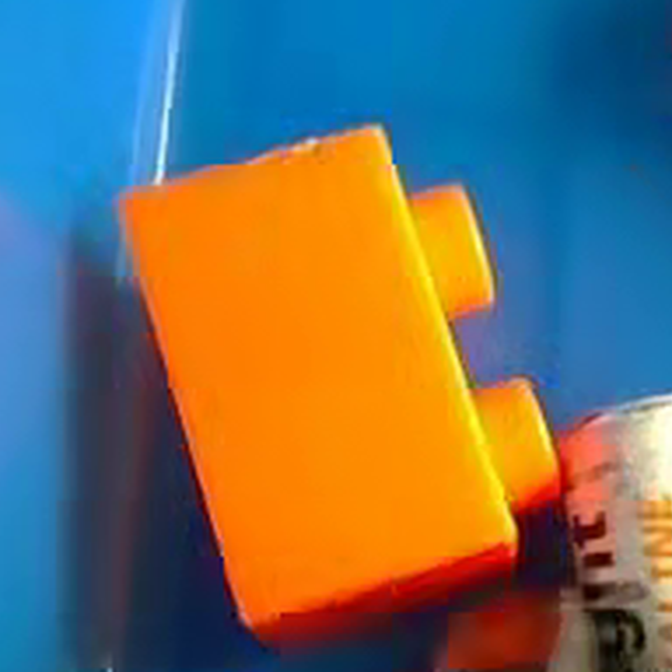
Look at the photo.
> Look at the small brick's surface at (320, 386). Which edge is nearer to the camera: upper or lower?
The lower edge
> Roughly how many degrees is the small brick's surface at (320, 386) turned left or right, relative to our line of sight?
Left by 6°
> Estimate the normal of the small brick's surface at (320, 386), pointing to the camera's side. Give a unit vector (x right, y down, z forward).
(-0.09, -0.32, -0.94)
